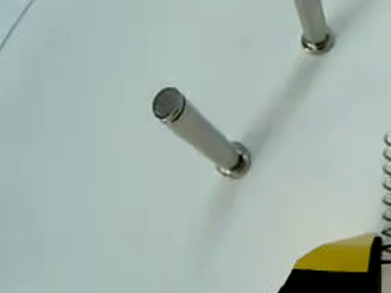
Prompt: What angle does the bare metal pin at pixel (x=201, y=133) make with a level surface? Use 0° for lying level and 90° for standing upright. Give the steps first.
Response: Ends: right (x=247, y=170); left (x=156, y=95)
Axis, left to right (right, down, forward): x=0.48, y=0.32, z=0.82
Up: x=-0.48, y=-0.33, z=-0.81
Result: 90°.

